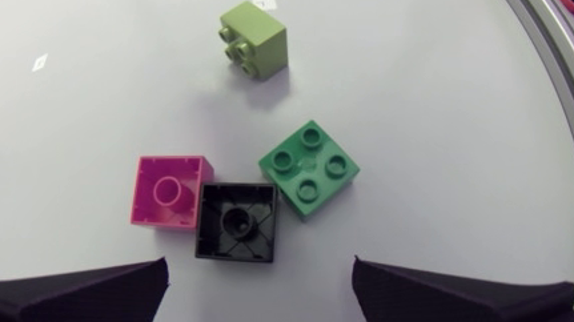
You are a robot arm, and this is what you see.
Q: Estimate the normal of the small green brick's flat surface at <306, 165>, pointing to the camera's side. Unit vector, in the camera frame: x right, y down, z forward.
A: [-0.01, -0.30, -0.95]
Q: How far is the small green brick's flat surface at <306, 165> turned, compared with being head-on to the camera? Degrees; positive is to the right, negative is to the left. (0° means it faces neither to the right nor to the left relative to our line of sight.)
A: 3
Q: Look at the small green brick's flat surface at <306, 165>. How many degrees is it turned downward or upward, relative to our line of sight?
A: Up by 17°
